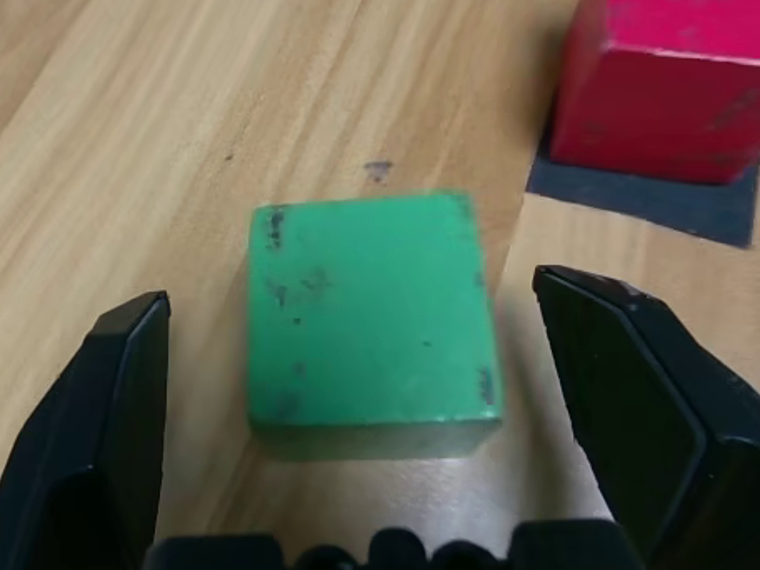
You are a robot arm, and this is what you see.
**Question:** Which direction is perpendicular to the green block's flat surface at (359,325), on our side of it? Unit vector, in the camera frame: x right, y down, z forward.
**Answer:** x=0.02, y=-0.37, z=-0.93

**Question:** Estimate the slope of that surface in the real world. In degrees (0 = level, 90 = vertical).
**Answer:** 2°

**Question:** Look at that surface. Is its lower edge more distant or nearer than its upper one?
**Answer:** nearer

